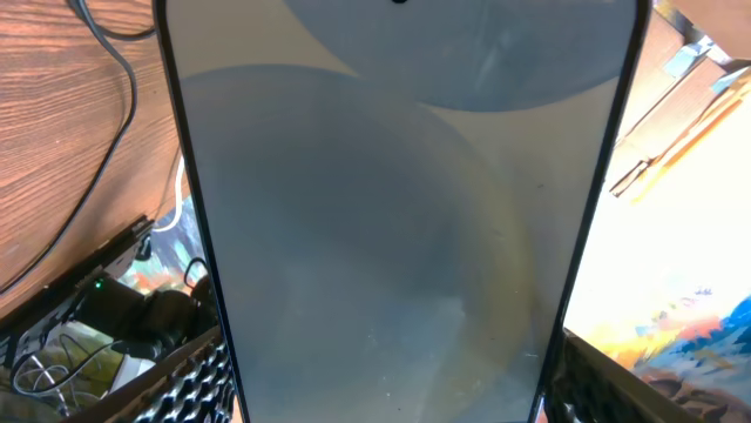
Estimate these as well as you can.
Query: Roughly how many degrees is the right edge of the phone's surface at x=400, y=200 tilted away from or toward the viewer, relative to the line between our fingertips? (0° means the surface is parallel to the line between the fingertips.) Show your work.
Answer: Normal (right, down, forward): x=-0.04, y=0.39, z=-0.92
Line between the fingertips: x=1.00, y=0.01, z=0.00
Result: 2 degrees toward the viewer
